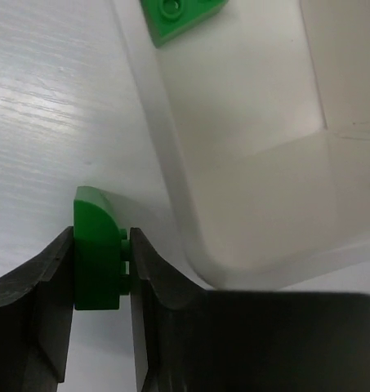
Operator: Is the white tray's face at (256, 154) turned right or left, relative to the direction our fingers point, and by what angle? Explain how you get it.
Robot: Normal (right, down, forward): x=0.21, y=0.22, z=-0.95
Fingers: x=-0.13, y=-0.77, z=0.63
Result: right by 1 degree
